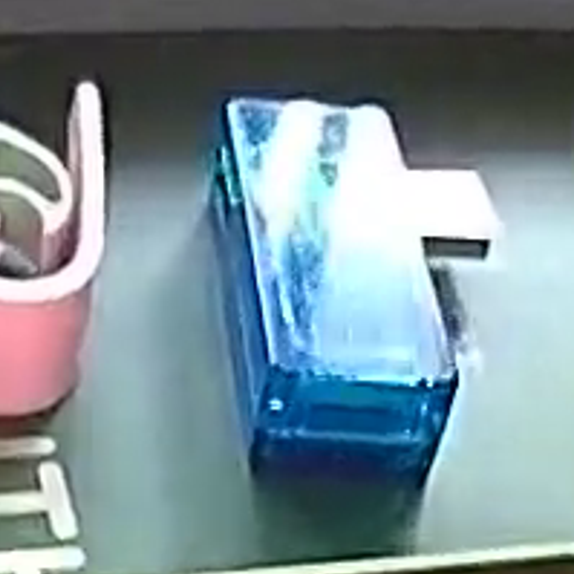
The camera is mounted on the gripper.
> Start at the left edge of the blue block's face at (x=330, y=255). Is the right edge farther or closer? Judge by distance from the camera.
farther
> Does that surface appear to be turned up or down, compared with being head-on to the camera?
up
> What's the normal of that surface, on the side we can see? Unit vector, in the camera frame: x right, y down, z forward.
[0.18, -0.73, -0.66]
